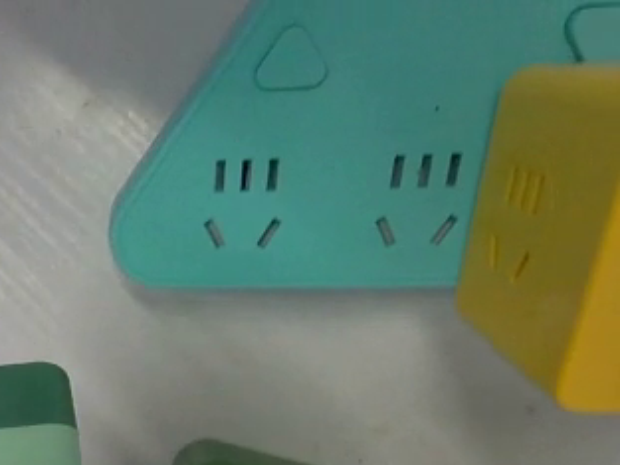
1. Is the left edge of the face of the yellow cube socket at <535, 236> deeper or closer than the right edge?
Deeper
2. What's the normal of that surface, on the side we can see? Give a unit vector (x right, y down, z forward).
[-0.98, -0.04, -0.20]
